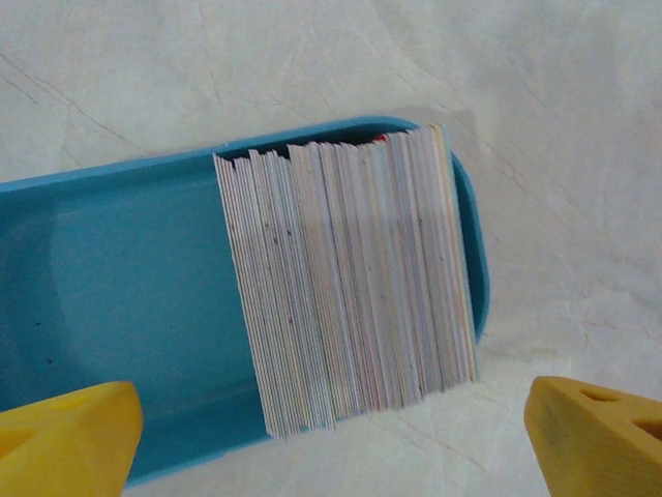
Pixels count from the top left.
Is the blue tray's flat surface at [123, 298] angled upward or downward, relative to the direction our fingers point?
Upward
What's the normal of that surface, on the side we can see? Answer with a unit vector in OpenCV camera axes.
[0.21, 0.06, -0.98]
